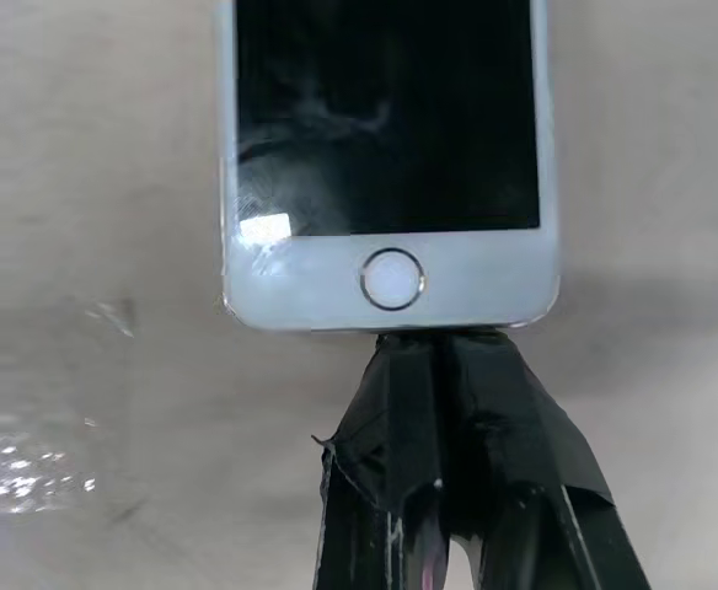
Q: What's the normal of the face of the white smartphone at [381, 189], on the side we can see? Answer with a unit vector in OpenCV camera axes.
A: [-0.02, 0.07, -1.00]
